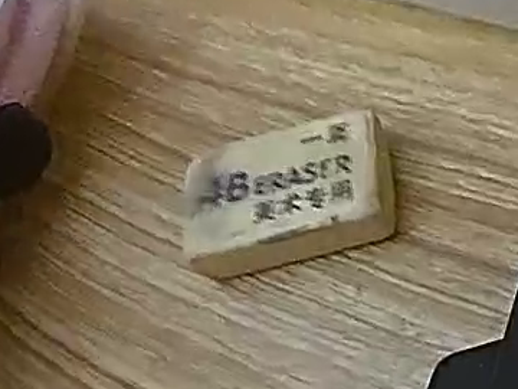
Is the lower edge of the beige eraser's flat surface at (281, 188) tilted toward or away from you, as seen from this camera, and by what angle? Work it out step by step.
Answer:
Normal (right, down, forward): [-0.44, -0.50, -0.74]
Result: 34° toward me
